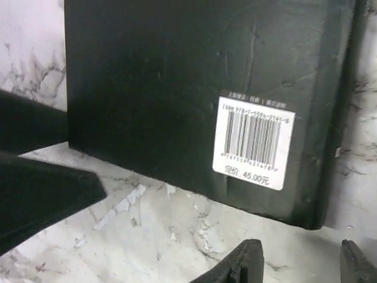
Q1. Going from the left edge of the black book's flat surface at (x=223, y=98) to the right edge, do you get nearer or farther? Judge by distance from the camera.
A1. nearer

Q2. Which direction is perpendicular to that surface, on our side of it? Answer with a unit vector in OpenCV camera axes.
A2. (-0.67, 0.06, -0.74)

